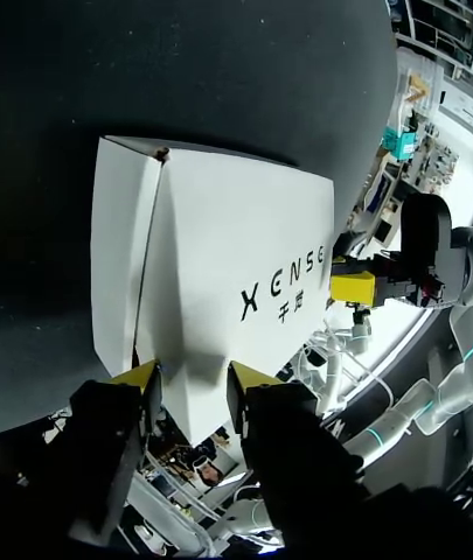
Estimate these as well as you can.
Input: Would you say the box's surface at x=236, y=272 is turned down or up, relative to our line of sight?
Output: Down.
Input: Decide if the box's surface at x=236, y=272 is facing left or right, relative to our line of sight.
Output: Right.
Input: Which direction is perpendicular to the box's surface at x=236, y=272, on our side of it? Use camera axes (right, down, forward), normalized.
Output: x=0.79, y=0.25, z=-0.56
